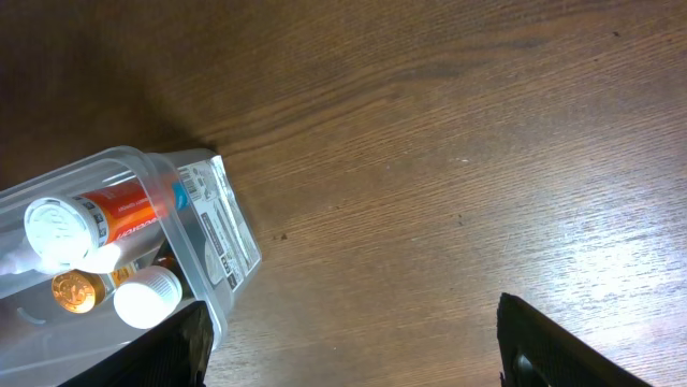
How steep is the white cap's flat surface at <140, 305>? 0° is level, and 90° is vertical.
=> 7 degrees
